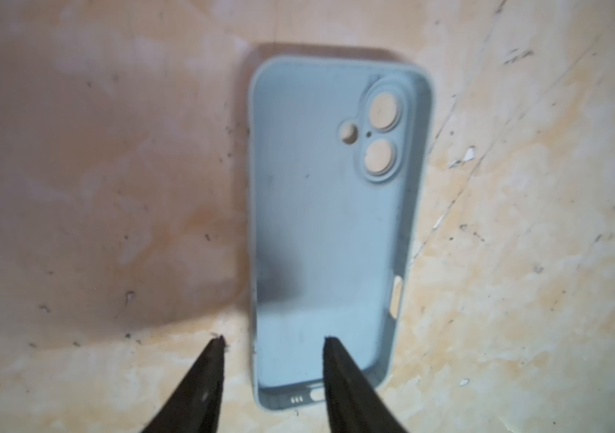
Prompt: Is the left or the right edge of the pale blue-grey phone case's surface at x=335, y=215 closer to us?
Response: Left

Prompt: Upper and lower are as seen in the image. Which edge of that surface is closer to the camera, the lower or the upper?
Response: Upper

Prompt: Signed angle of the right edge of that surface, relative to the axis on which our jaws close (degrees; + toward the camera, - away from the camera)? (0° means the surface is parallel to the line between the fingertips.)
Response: -11

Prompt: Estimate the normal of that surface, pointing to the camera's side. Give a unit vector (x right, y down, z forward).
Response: x=0.32, y=0.28, z=-0.90

